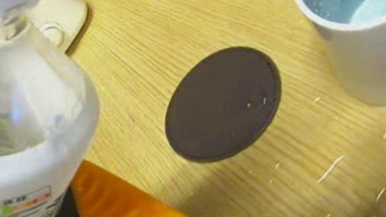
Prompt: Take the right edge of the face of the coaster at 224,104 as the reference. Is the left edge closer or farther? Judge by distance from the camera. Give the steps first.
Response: Normal (right, down, forward): (-0.50, -0.33, -0.80)
Result: Farther

